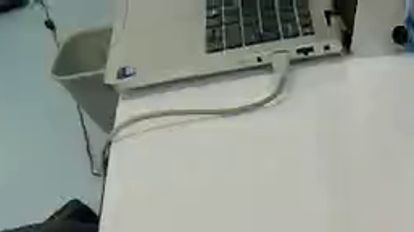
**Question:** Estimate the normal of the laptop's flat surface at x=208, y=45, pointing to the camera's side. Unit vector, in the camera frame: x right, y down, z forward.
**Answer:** x=-0.35, y=-0.80, z=-0.49

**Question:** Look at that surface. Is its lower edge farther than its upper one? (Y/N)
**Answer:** N

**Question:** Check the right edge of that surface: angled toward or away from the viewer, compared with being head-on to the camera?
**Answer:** Toward.

